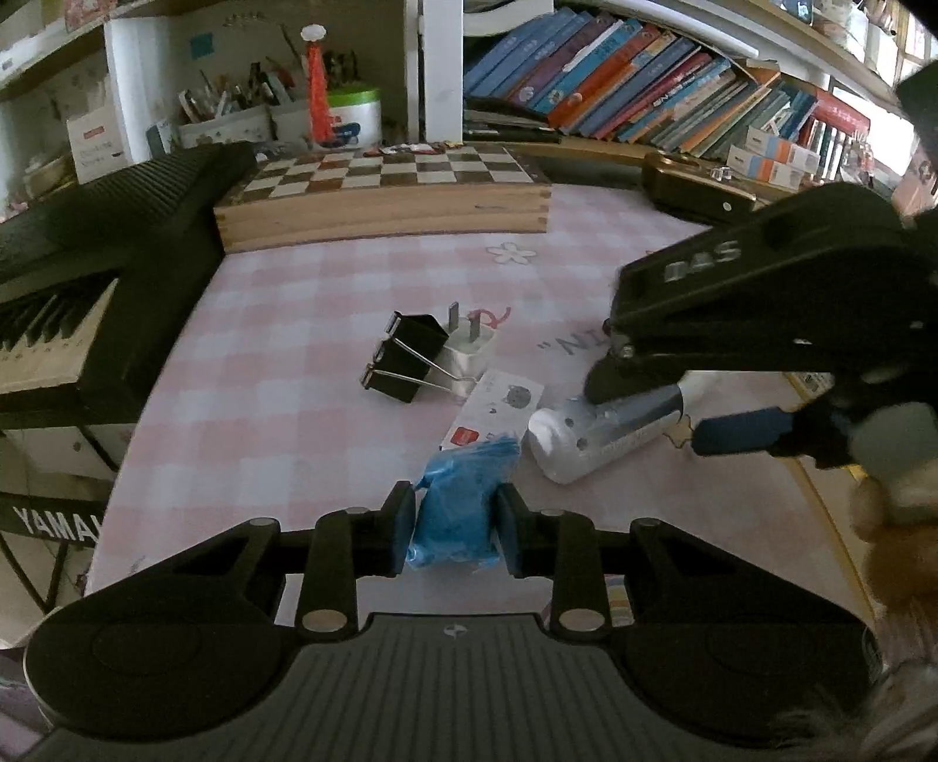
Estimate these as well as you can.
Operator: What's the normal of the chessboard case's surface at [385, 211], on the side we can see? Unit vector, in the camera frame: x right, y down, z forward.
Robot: [0.13, 0.59, -0.80]
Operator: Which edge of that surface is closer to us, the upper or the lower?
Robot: the upper edge
